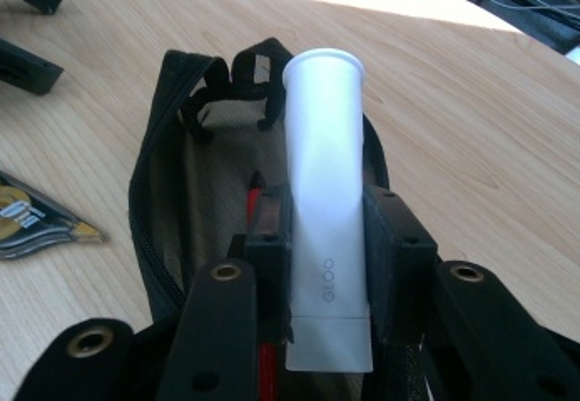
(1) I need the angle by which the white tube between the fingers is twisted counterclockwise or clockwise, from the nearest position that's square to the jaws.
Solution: 0 deg.
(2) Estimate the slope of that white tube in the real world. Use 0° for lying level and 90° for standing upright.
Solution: 16 deg.
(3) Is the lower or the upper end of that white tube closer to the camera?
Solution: The lower end.
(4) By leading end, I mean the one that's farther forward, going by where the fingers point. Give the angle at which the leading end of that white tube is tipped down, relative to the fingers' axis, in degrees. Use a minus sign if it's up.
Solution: -56
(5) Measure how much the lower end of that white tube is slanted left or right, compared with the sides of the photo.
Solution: Right by 2 deg.
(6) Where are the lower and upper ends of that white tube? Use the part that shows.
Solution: 332,371 and 323,48
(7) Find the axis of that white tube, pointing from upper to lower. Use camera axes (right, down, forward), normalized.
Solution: [0.00, 0.96, -0.28]
